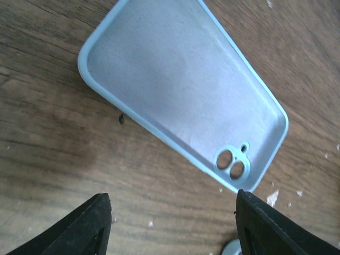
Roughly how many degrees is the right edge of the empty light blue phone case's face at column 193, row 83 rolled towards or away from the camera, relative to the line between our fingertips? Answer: 26 degrees away from the camera
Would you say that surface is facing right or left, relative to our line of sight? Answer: Right
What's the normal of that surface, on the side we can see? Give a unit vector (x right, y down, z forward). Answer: x=0.42, y=0.14, z=-0.89
